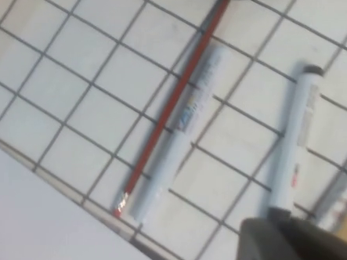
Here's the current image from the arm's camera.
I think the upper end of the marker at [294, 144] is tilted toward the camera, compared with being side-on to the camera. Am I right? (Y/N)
N
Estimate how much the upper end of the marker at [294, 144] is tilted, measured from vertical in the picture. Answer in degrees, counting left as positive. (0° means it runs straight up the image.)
-13
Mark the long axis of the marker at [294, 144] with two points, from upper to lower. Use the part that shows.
[313, 65] and [277, 220]
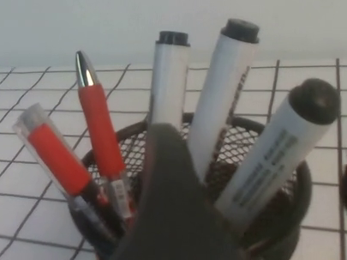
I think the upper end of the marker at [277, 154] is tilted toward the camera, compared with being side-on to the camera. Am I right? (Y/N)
Y
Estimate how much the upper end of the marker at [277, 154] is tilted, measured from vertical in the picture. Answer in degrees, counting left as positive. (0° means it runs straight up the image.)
-35
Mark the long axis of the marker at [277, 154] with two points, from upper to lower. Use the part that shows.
[328, 83] and [228, 224]
